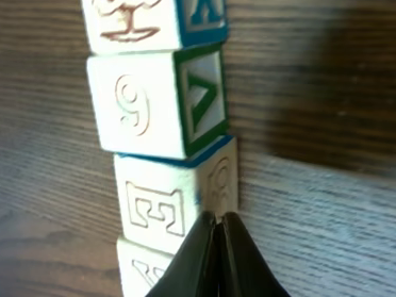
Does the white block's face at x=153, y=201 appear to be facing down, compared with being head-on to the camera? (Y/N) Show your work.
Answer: Normal (right, down, forward): (-0.44, 0.36, -0.82)
Result: Y
